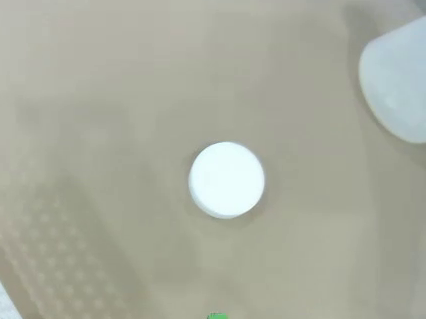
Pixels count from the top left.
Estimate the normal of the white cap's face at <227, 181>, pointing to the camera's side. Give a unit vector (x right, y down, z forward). x=0.23, y=-0.32, z=-0.92
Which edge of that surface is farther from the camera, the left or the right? right
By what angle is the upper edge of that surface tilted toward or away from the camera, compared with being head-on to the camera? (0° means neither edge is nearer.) 16 deg away
